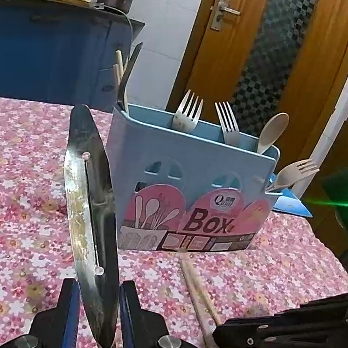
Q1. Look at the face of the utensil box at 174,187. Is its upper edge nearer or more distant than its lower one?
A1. Nearer

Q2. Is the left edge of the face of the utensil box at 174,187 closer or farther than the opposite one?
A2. Closer

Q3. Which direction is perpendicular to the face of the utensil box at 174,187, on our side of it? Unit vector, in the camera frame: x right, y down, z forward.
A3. x=0.30, y=0.47, z=-0.83

